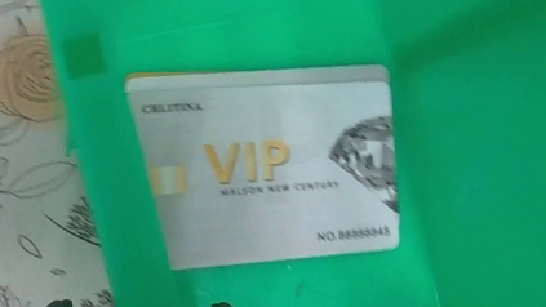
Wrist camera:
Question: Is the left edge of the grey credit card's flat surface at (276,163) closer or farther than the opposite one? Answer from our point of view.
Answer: closer

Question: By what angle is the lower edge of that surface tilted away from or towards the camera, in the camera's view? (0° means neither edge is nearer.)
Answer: towards by 6°

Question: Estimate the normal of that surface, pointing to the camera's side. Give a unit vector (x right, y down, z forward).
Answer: x=0.33, y=-0.11, z=-0.94

